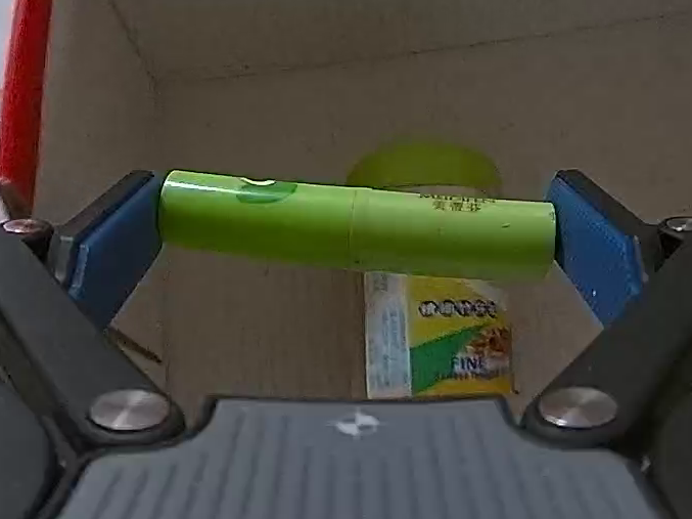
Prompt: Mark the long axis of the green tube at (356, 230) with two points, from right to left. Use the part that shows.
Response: (555, 242) and (159, 207)

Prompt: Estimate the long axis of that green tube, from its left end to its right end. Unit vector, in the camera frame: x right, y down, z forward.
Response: [0.99, 0.09, -0.08]

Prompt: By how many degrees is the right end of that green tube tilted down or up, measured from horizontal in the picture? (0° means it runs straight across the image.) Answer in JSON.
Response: {"direction": "down", "degrees": 5}

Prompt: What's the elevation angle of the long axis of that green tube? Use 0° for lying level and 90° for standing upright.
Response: 2°.

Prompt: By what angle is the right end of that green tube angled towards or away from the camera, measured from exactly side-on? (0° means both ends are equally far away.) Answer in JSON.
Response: {"direction": "towards", "degrees": 5}

